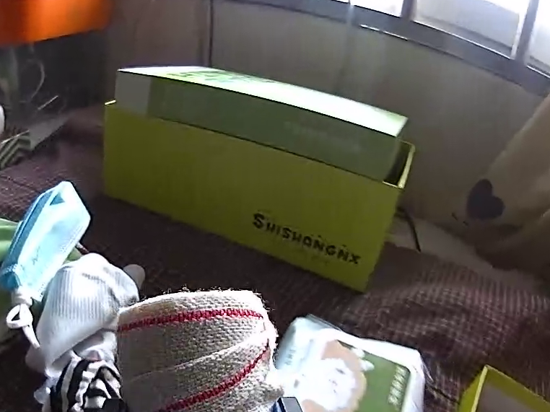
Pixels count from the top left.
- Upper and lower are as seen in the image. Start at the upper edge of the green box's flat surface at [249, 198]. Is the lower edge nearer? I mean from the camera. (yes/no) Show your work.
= Normal (right, down, forward): [-0.36, 0.36, -0.86]
Result: No
